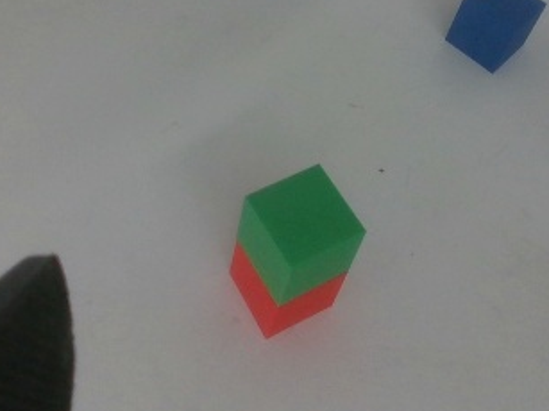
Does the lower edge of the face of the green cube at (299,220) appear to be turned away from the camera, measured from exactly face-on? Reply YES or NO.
NO
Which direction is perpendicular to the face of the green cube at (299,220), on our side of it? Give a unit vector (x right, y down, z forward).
[0.10, -0.39, -0.91]
